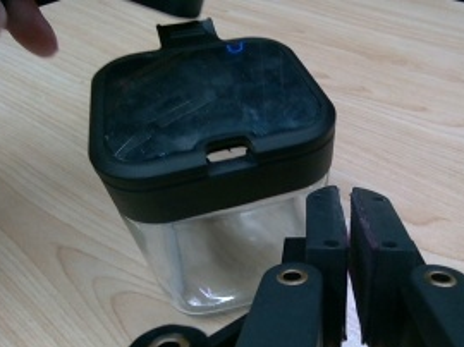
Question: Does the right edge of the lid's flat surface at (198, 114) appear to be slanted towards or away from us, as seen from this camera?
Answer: Towards us

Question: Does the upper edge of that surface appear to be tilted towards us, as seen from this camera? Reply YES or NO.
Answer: NO

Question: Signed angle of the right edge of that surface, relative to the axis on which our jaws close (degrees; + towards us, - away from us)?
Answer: -1

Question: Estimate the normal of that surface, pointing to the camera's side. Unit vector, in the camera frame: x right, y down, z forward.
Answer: x=-0.14, y=-0.72, z=-0.68

